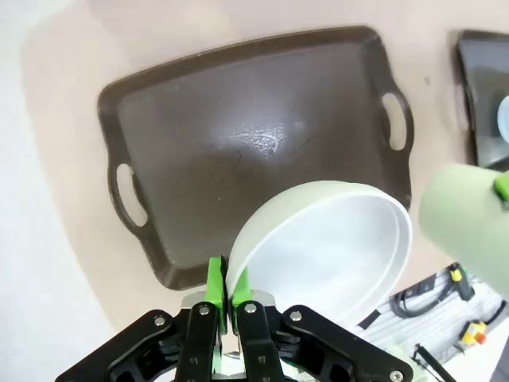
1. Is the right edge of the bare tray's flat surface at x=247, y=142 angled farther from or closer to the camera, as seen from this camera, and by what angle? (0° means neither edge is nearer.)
Farther by 7°.
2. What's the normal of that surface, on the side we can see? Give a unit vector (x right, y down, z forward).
(0.14, 0.21, -0.97)
